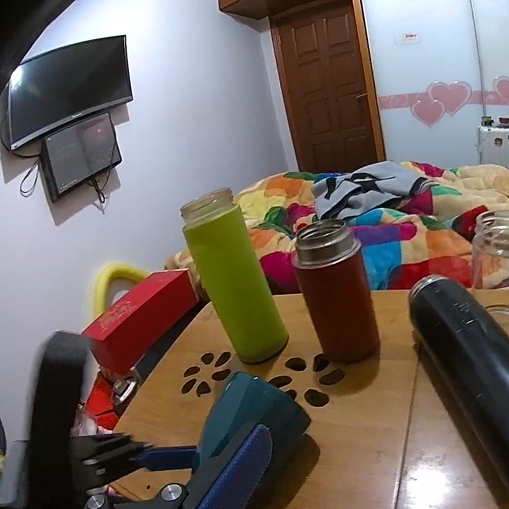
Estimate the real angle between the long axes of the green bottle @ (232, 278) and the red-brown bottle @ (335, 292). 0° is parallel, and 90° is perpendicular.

2 degrees

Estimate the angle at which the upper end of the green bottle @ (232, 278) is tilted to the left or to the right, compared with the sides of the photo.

to the left by 22 degrees

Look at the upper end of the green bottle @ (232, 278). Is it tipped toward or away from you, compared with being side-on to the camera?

toward me

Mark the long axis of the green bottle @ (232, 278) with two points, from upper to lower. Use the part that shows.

(203, 196) and (269, 358)

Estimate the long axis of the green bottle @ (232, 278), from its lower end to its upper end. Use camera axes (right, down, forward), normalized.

x=-0.34, y=-0.89, z=-0.30

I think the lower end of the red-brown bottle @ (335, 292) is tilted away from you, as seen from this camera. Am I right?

yes

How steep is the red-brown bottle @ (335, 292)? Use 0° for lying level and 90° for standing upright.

88 degrees

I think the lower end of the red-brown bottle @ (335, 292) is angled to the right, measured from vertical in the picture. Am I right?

yes

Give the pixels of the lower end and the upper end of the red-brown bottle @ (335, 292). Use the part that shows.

(355, 361) and (317, 222)

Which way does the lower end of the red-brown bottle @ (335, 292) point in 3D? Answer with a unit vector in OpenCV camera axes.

x=0.34, y=0.90, z=0.27

